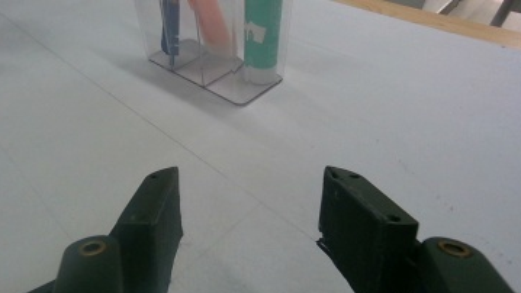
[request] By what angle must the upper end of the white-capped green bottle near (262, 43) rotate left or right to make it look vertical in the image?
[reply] Turn it 1° left
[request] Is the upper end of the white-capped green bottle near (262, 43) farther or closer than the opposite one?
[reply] Closer
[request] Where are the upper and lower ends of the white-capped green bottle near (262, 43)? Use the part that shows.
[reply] (263, 0) and (261, 83)
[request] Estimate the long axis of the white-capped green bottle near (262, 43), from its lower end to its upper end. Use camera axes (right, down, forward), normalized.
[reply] x=0.02, y=-0.70, z=-0.72
